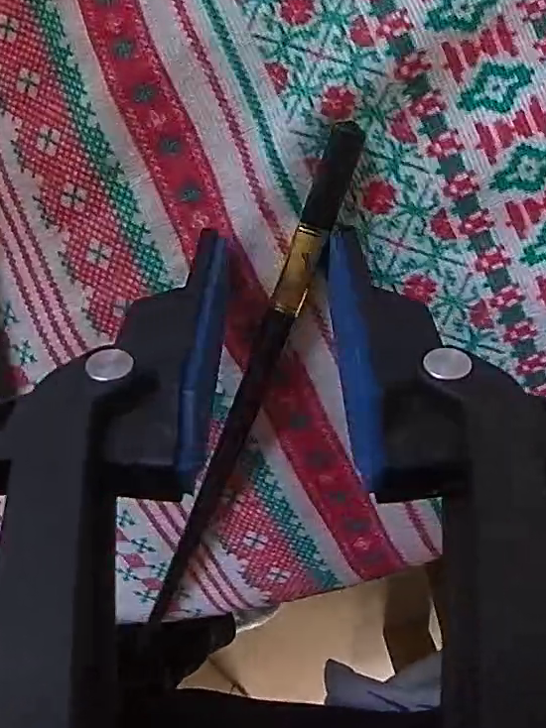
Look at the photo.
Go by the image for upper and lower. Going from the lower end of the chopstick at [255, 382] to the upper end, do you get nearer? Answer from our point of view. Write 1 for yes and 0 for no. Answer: 1
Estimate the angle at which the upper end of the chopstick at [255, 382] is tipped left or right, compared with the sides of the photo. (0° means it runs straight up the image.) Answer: 22 deg right
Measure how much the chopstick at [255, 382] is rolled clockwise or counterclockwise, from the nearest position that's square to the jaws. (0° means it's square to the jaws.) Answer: 18 deg clockwise
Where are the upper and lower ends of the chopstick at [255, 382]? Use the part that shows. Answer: [351, 122] and [149, 631]
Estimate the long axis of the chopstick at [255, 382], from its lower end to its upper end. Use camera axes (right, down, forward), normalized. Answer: [0.31, -0.81, -0.50]
